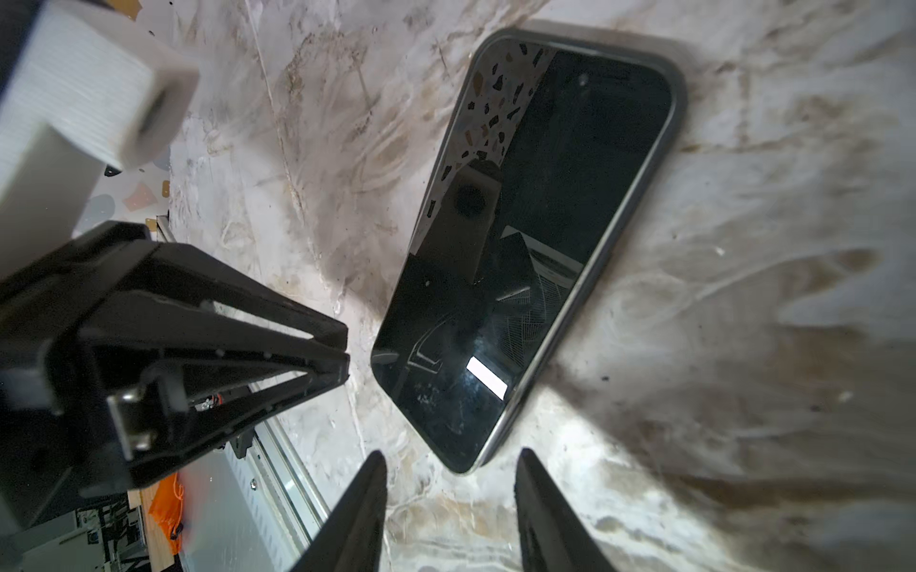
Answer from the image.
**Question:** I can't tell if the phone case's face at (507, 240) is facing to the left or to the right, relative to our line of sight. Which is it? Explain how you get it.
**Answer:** Normal (right, down, forward): [-0.59, 0.01, -0.80]
Result: Left.

